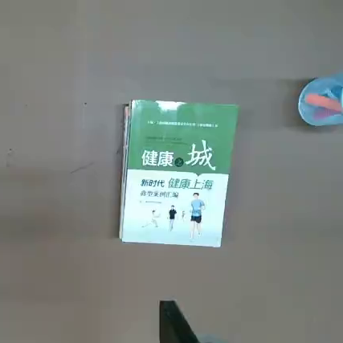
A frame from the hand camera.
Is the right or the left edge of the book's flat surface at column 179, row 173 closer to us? the left edge
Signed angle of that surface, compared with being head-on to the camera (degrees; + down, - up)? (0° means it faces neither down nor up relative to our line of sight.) 7
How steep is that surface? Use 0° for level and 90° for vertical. 1 deg
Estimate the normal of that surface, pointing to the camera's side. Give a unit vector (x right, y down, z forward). (0.25, 0.12, -0.96)
